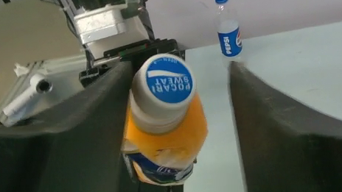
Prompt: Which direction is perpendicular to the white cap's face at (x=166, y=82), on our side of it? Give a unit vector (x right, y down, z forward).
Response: [0.35, -0.33, -0.87]

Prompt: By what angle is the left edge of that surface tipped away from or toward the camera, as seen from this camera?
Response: toward by 22°

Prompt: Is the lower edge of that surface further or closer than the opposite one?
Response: closer

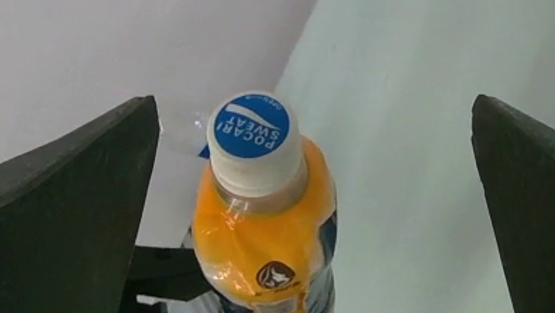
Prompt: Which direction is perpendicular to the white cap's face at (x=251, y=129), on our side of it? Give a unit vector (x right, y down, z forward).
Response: [0.03, -0.38, -0.92]

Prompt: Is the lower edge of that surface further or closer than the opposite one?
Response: closer

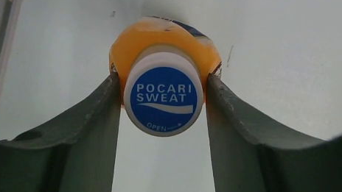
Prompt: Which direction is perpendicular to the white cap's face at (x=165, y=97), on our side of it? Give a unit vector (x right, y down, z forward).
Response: [0.01, 0.37, -0.93]

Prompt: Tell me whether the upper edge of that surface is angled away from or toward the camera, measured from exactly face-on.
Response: toward

